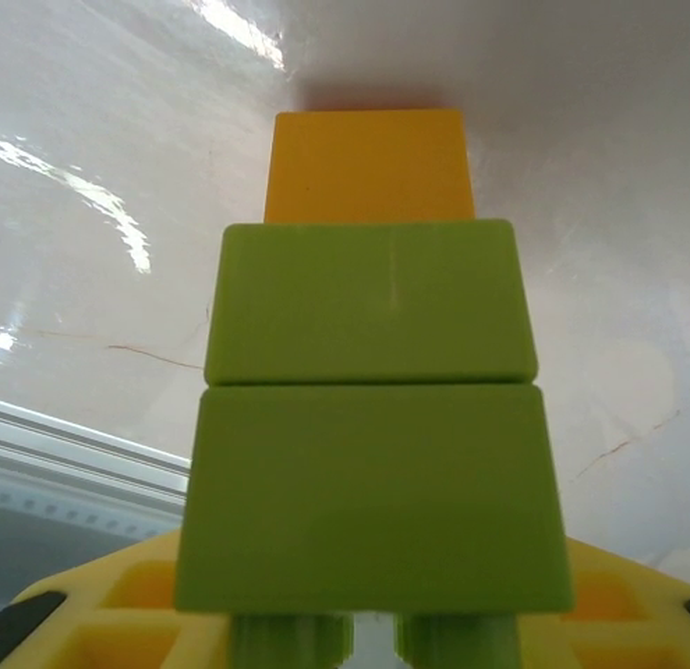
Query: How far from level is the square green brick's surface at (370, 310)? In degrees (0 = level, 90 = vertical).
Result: 79°
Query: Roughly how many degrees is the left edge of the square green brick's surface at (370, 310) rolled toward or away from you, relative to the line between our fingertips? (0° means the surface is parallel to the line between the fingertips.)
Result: 1° away
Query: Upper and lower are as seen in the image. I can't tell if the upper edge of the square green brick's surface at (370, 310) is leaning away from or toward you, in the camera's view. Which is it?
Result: away
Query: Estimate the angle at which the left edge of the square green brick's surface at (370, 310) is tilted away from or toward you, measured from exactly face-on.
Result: 1° away
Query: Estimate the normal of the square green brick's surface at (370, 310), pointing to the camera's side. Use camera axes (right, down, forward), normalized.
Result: x=-0.06, y=-0.44, z=-0.90
